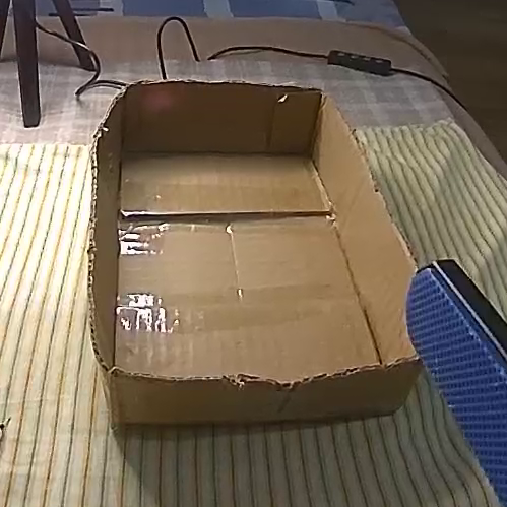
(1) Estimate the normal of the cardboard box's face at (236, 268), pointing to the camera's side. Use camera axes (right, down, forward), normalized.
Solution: [0.13, -0.70, -0.70]
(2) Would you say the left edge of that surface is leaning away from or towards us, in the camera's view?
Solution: towards
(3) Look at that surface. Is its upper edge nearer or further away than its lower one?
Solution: further away
